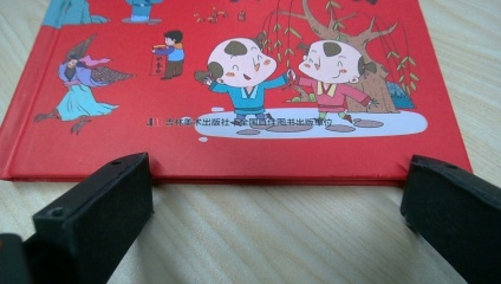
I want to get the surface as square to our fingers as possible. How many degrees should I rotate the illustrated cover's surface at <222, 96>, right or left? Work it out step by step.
Normal (right, down, forward): [-0.02, -0.44, -0.90]
Fingers: [-0.01, -0.29, 0.96]
Result: Turn it 3° right.

